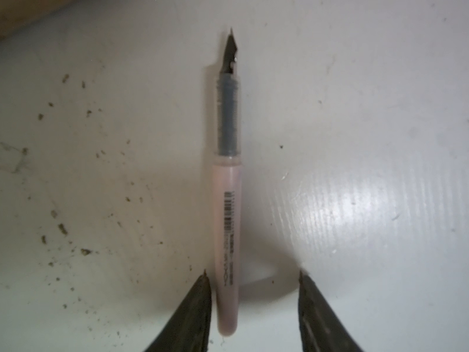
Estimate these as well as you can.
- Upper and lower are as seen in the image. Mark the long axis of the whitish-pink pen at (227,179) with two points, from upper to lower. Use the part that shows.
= (228,28) and (226,335)
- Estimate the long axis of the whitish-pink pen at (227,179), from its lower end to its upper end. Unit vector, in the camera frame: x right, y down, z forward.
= (0.01, -0.98, -0.20)
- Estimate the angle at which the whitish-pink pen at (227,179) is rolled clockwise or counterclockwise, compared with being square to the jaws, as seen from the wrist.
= clockwise by 2 deg
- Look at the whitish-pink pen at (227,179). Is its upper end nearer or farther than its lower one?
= nearer
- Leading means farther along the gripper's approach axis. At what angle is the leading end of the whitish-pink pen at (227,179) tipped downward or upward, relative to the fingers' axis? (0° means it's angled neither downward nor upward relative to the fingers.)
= upward by 75 deg
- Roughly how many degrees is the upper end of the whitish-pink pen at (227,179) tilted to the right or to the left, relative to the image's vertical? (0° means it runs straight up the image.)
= 0 deg
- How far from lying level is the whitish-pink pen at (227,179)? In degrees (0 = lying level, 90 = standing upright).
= 2 deg
